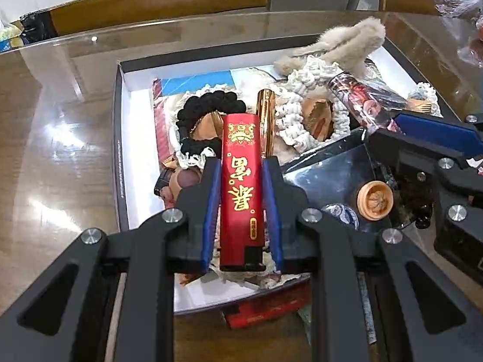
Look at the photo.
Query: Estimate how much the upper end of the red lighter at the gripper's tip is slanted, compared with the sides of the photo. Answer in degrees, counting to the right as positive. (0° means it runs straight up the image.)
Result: 0
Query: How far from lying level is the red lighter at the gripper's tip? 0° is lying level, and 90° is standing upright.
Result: 5°
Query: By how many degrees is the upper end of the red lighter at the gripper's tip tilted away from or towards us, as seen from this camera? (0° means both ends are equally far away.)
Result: 18° away from us
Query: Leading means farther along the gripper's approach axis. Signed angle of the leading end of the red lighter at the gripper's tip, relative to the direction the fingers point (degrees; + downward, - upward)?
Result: -37
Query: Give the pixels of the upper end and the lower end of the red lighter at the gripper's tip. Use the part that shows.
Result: (241, 113) and (242, 271)
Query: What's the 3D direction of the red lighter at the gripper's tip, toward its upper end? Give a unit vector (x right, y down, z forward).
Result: (0.00, -0.95, 0.32)
